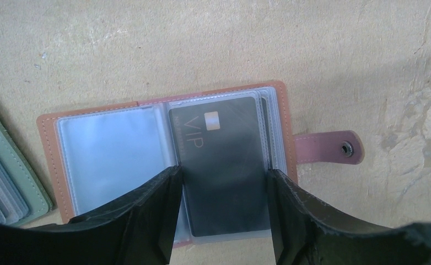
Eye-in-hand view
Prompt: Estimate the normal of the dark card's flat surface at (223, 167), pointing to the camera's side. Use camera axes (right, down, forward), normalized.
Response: [-0.04, 0.09, -1.00]

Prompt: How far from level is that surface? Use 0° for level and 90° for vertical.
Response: 6 degrees

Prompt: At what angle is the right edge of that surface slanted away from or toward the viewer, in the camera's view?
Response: 0 degrees

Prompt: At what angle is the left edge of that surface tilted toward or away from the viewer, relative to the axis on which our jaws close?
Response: 2 degrees toward

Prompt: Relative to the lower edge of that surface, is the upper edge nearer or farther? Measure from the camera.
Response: Nearer

